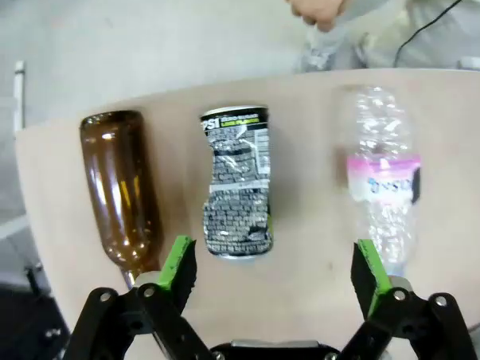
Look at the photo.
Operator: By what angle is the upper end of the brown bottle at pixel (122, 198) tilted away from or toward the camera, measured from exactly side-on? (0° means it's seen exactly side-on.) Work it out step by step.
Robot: Ends: upper (111, 111); lower (142, 284)
Axis, lower to upper (right, down, forward): (-0.11, -0.98, -0.16)
Result: 11 degrees toward
